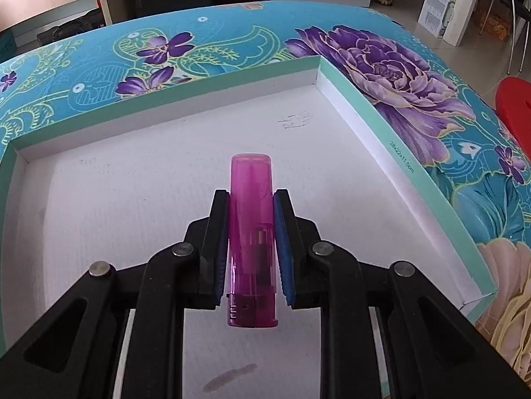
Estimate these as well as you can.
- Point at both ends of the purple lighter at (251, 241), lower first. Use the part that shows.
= (251, 328) and (250, 153)
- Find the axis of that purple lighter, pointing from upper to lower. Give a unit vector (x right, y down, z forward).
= x=0.03, y=0.95, z=-0.31
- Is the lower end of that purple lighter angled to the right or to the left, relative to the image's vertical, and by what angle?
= right by 1°
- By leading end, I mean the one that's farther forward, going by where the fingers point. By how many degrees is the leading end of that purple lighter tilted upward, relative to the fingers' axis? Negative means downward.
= 42
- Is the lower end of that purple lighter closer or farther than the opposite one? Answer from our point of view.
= closer
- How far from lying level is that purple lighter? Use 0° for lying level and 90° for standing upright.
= 8°
